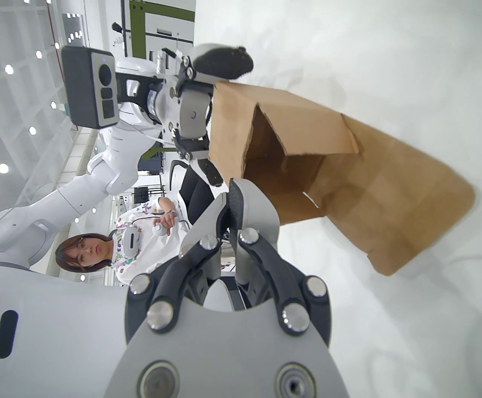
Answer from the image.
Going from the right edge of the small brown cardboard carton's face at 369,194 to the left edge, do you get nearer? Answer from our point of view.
no
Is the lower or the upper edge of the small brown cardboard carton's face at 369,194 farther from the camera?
lower
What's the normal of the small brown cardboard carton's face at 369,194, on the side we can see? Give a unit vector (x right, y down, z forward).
(-0.90, 0.14, -0.41)
